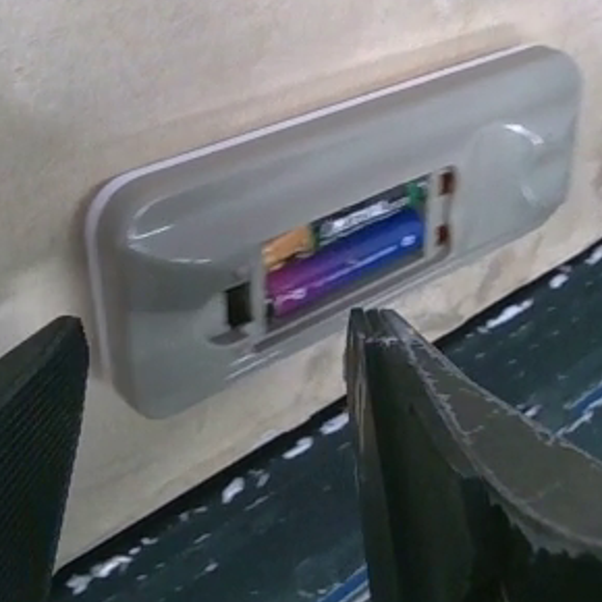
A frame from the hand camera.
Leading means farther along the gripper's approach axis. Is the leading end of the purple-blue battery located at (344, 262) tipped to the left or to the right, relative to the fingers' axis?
To the right
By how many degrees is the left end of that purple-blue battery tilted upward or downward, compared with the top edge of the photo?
25 degrees downward
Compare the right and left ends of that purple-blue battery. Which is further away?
The right end
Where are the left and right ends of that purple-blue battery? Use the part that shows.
(266, 299) and (423, 225)
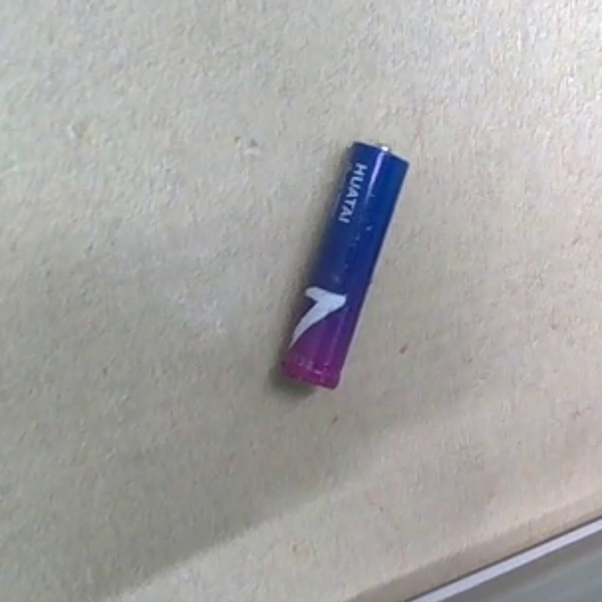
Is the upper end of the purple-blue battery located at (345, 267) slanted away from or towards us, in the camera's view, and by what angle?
0 degrees
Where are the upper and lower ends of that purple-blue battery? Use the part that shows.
(381, 146) and (310, 383)
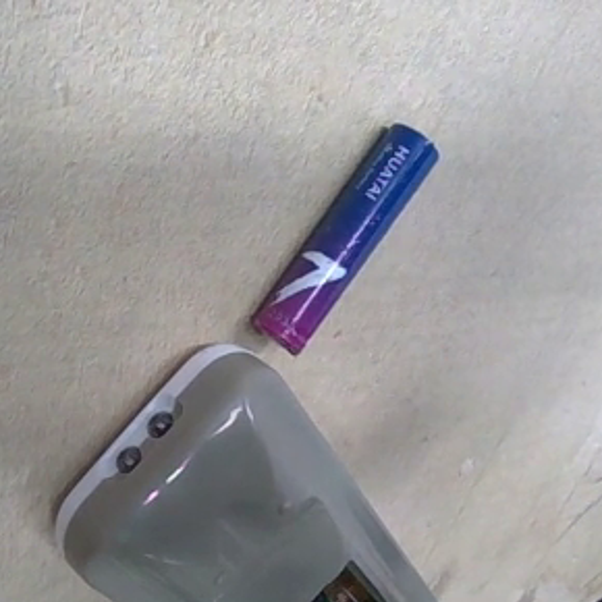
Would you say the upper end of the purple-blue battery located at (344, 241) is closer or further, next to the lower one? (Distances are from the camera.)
Further
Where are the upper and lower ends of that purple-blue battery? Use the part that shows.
(421, 133) and (273, 340)
